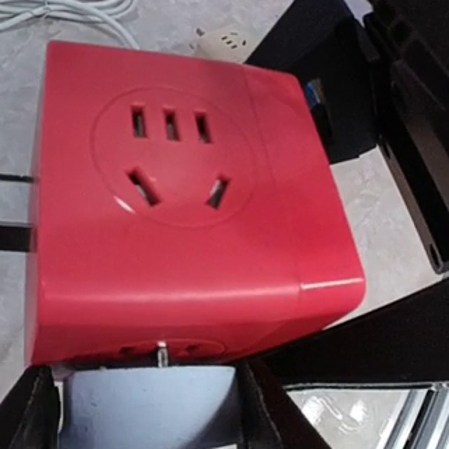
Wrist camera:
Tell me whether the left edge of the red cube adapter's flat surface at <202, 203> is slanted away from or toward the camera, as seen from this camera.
toward
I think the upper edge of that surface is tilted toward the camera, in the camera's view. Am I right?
nope
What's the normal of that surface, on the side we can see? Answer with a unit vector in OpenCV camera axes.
x=0.37, y=-0.45, z=-0.81
